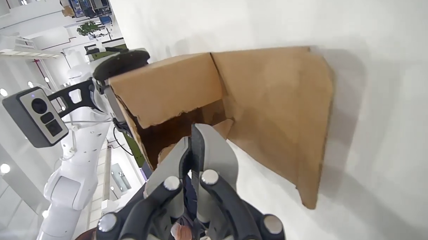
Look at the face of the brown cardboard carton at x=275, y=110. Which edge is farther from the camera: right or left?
left
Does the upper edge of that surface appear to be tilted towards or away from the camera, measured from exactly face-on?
towards
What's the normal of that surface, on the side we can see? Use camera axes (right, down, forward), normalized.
x=-0.85, y=0.36, z=-0.38
